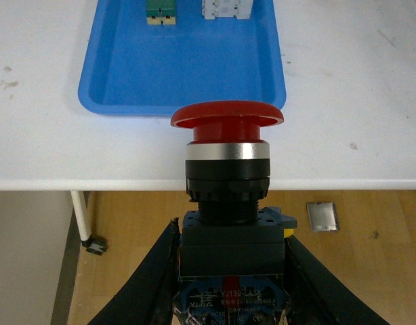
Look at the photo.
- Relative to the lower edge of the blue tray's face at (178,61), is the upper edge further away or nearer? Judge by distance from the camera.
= Further away
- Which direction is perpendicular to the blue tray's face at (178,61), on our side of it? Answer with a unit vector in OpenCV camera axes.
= x=0.05, y=-0.39, z=-0.92
